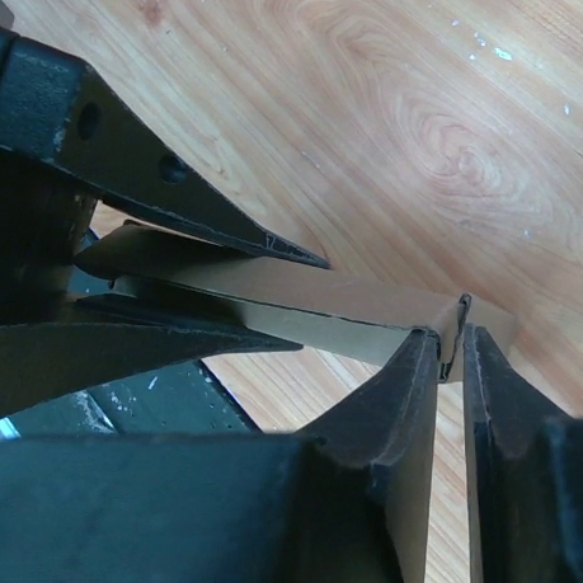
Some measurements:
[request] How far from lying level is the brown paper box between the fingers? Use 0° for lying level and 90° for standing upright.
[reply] 8 degrees.
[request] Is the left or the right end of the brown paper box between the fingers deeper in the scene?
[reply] Left.
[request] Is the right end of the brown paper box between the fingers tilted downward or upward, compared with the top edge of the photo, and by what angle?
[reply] Down by 13 degrees.
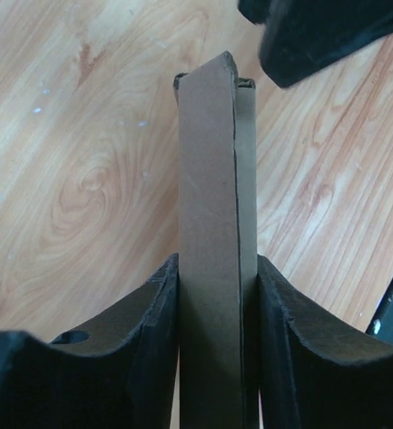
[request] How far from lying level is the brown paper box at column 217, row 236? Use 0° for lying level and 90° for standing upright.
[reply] 0 degrees.
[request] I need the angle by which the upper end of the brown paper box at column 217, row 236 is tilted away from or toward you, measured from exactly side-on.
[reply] Away by 2 degrees.
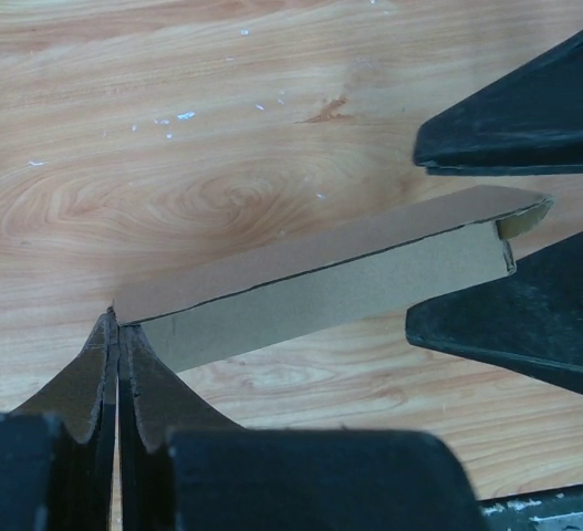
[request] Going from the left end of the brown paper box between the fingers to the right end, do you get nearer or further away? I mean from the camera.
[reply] Further away.
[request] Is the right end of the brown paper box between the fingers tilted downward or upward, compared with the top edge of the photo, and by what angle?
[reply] Up by 17 degrees.
